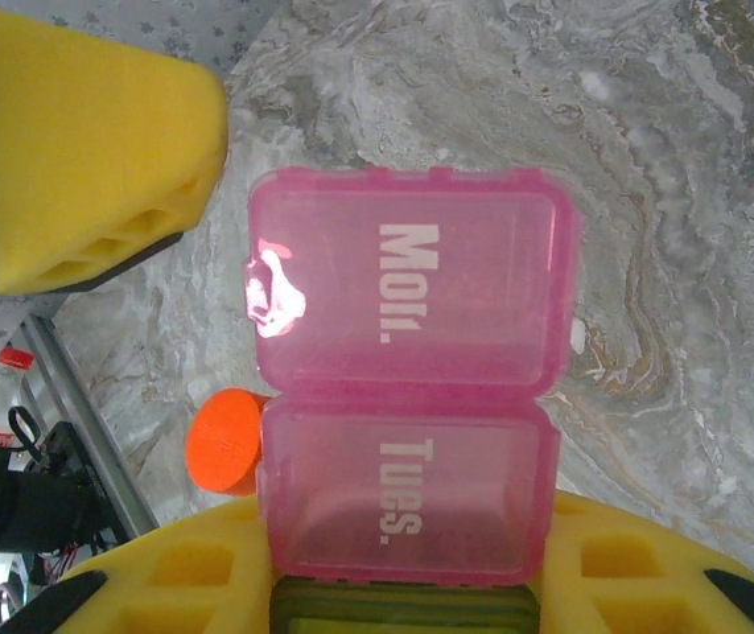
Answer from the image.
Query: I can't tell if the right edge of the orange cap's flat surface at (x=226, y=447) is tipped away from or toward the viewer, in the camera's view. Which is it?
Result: toward
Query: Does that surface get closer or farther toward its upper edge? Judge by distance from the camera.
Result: farther
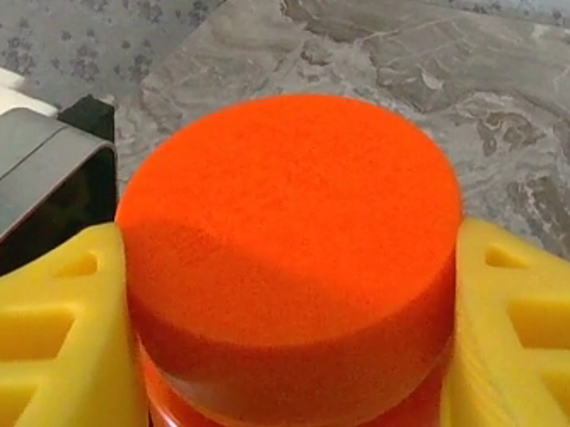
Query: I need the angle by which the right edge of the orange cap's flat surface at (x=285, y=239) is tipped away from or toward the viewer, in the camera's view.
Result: 5 deg toward
